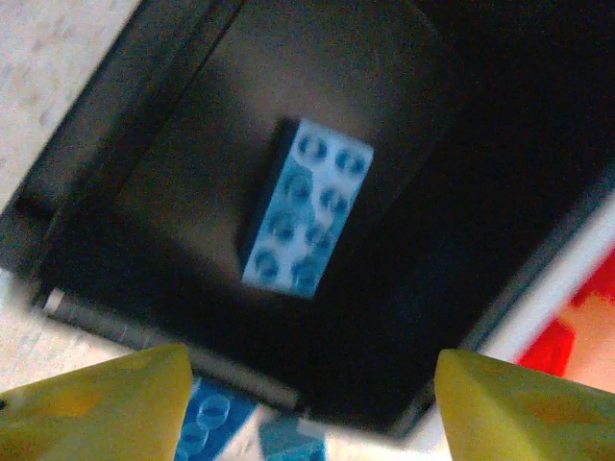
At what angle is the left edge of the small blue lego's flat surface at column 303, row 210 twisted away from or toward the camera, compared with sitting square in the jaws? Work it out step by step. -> Normal (right, down, forward): x=0.19, y=0.29, z=-0.94
Line between the fingertips: x=1.00, y=0.00, z=-0.02
Result: 12° toward
